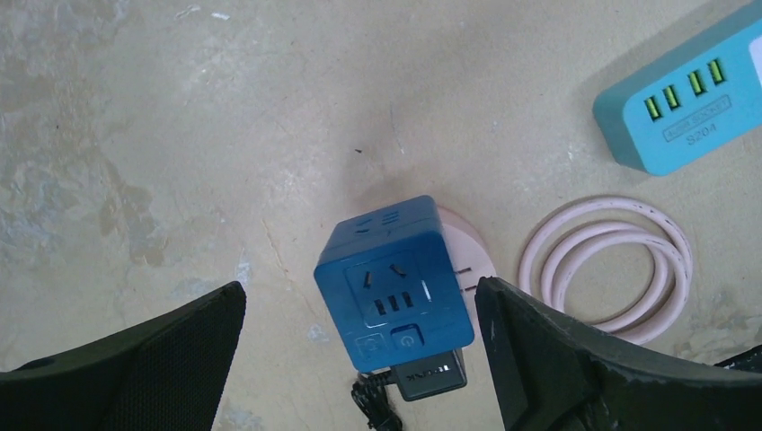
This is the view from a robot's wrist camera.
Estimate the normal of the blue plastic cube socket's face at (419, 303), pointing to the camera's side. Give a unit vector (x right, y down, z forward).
[-0.06, 0.29, -0.95]
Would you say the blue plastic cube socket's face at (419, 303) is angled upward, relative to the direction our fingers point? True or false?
True.
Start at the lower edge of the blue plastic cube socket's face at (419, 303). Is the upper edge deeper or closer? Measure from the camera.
Closer.
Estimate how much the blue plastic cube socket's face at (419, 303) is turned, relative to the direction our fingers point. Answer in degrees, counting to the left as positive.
4
